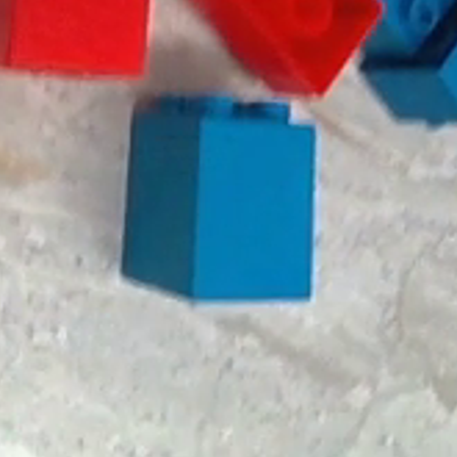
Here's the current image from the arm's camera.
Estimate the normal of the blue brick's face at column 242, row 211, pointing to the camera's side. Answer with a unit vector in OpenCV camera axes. [0.52, 0.11, -0.85]
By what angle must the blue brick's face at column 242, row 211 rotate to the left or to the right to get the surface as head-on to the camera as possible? turn it to the left by 32°
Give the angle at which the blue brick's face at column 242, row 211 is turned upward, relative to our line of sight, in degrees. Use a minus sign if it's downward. -6
